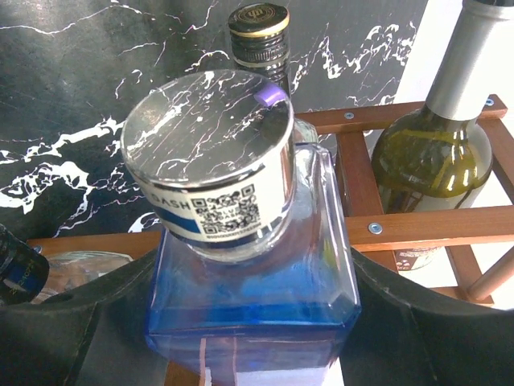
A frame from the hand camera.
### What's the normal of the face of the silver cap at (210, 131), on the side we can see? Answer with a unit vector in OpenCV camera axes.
x=-0.07, y=-0.56, z=-0.83

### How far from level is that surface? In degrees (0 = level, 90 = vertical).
84 deg.

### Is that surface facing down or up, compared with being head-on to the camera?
Up.

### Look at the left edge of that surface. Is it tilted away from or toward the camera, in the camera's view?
Away.

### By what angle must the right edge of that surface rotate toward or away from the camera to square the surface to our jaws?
Turn it 4 deg away from the camera.

